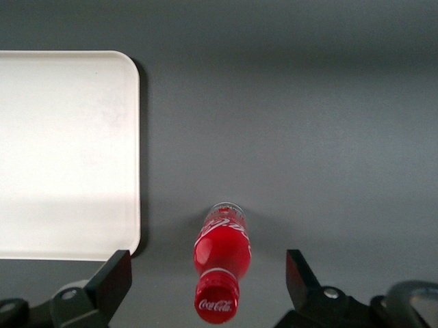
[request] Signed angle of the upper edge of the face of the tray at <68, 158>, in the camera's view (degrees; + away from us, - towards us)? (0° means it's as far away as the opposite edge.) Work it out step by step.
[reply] Normal (right, down, forward): x=-0.03, y=0.05, z=-1.00
Result: -3
